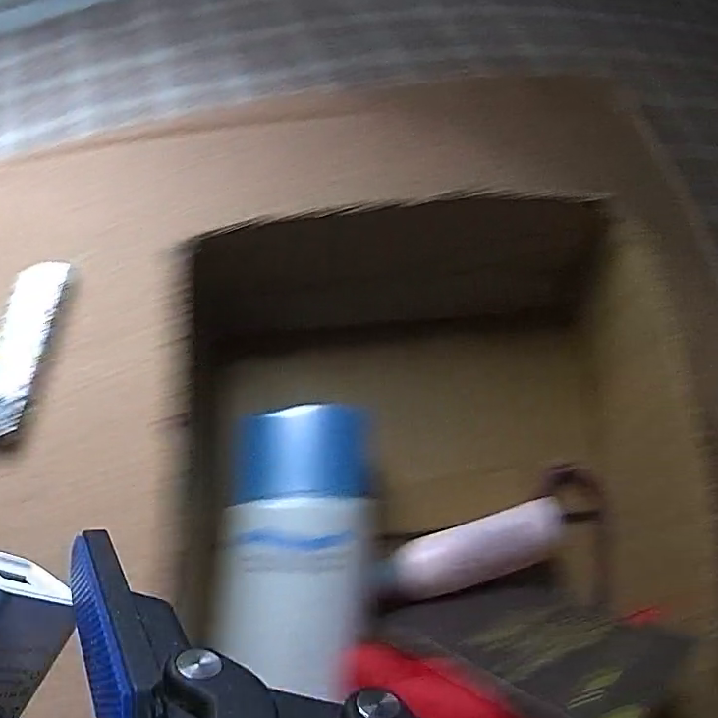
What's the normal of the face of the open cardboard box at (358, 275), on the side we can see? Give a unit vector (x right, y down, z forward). (0.17, 0.83, -0.53)
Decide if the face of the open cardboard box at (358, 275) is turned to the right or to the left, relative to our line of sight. right
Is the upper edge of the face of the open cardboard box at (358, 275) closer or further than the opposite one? closer
